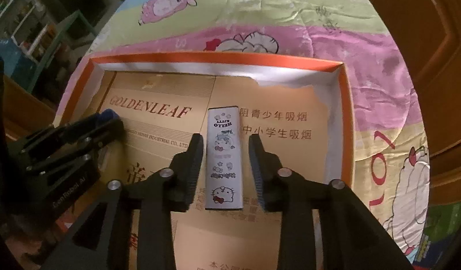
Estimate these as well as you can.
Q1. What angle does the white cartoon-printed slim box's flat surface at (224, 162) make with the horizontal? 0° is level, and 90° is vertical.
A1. 3 degrees

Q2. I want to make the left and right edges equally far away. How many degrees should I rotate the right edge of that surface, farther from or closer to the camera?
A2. Turn it 11 degrees farther from the camera

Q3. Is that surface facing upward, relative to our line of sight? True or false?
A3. True

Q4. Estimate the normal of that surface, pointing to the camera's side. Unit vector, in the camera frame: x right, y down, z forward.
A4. (-0.16, -0.34, -0.93)

